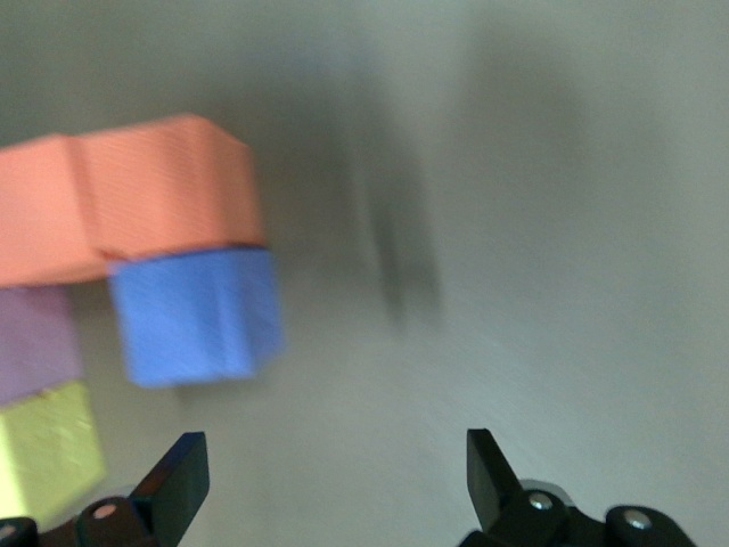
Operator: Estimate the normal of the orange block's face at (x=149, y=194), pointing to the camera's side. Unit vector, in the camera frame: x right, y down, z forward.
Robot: [-0.09, 0.02, -1.00]
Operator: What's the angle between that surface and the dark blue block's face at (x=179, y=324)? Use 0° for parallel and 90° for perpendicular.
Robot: 4°
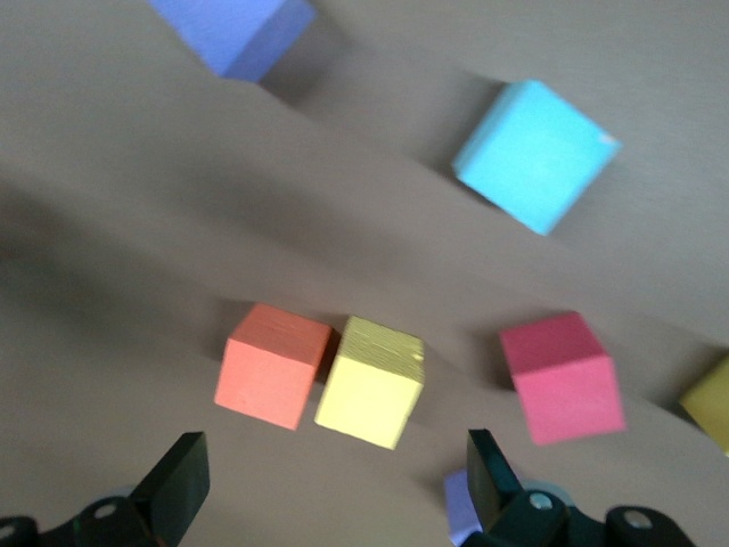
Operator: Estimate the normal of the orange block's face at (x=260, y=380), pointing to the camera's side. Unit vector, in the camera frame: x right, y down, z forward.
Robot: [-0.12, 0.35, -0.93]
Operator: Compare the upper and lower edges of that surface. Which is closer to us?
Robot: upper
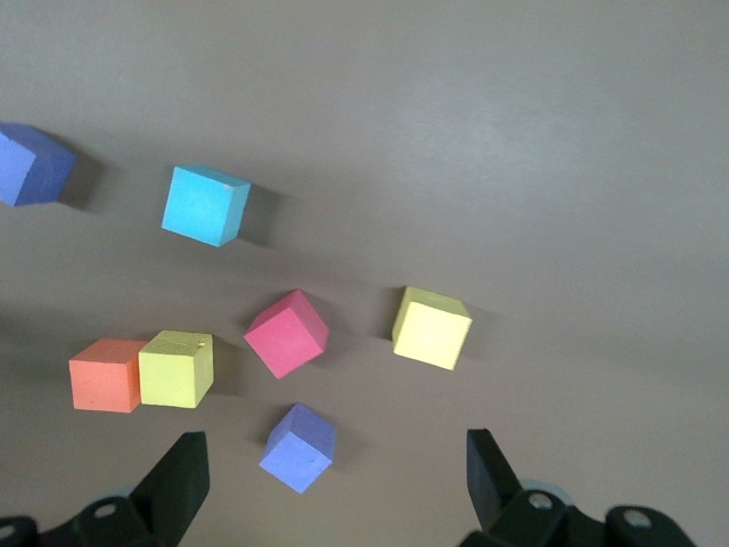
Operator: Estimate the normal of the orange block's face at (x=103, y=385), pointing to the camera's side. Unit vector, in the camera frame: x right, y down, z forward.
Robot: [-0.03, 0.24, -0.97]
